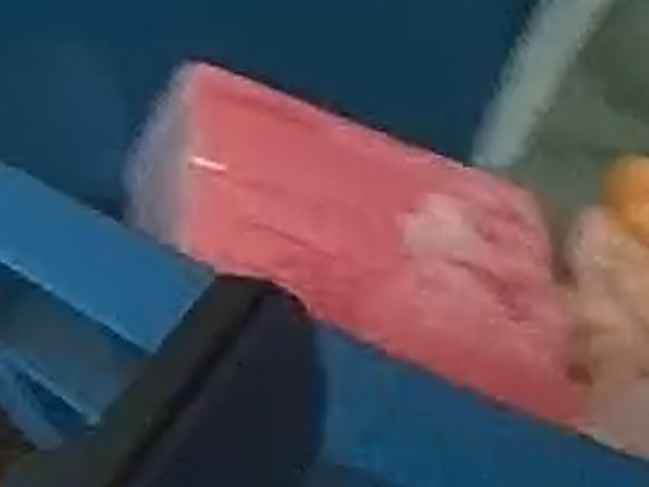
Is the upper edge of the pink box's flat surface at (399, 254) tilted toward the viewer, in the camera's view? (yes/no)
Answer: no
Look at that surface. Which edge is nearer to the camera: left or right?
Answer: the left edge
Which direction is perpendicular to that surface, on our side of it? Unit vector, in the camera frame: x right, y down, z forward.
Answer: (0.46, -0.52, -0.72)
